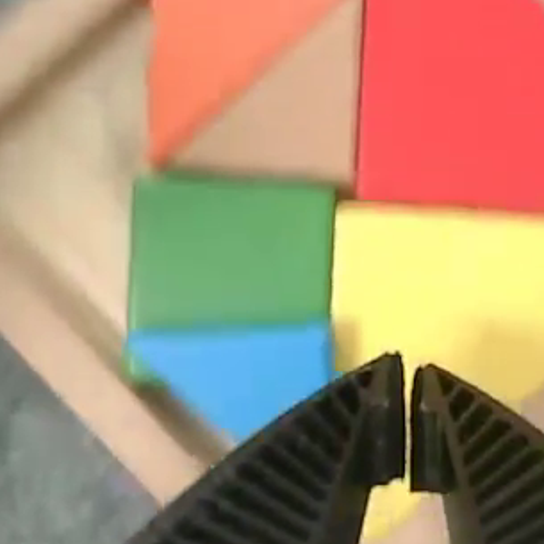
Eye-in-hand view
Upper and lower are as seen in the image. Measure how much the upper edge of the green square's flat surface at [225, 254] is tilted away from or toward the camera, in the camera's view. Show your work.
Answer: Normal (right, down, forward): [-0.13, 0.03, -0.99]
Result: 1 deg toward the camera
